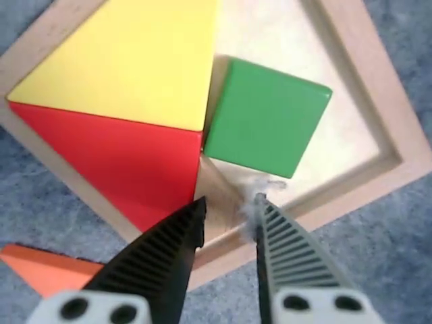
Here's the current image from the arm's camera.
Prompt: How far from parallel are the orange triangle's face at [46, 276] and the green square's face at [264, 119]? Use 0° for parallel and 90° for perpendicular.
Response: 2 deg.

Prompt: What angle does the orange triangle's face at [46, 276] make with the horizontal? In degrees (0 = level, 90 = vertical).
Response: 1 deg.

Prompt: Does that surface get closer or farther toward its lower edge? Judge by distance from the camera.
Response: Farther.

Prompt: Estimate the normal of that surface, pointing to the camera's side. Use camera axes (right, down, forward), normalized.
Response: x=-0.05, y=0.45, z=-0.89

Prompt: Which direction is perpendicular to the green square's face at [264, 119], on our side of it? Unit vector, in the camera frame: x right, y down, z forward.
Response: x=-0.02, y=0.47, z=-0.88

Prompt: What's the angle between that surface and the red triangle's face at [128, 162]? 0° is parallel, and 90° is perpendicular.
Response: 2 deg.

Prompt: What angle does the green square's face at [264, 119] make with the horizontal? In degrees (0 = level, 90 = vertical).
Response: 2 deg.

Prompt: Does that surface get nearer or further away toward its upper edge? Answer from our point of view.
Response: Nearer.

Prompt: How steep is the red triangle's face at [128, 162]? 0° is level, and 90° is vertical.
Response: 1 deg.

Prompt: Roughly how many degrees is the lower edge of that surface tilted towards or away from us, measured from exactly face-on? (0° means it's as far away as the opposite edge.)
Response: 31 deg away.

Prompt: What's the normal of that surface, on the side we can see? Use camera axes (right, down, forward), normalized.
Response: x=-0.05, y=0.49, z=-0.87

